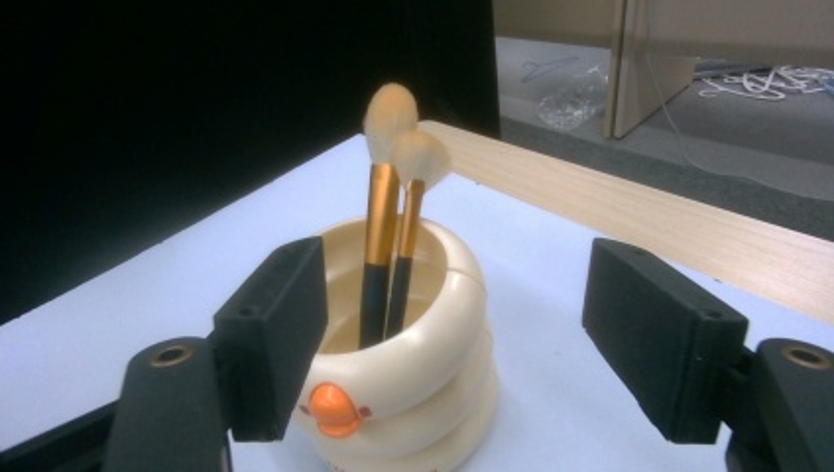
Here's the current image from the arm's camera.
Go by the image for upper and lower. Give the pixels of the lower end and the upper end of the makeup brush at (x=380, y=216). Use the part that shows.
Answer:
(x=370, y=347) and (x=390, y=83)
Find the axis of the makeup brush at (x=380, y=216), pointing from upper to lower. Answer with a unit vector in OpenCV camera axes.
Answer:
(-0.09, 0.99, 0.13)
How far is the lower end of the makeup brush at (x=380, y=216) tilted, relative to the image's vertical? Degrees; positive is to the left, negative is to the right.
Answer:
4
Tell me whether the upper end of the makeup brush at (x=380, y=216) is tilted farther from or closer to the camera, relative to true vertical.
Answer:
Farther.
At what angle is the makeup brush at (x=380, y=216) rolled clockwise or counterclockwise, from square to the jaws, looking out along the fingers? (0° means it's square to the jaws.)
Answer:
CW by 5°.
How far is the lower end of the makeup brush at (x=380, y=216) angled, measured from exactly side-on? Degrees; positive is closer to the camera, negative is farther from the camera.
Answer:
-6
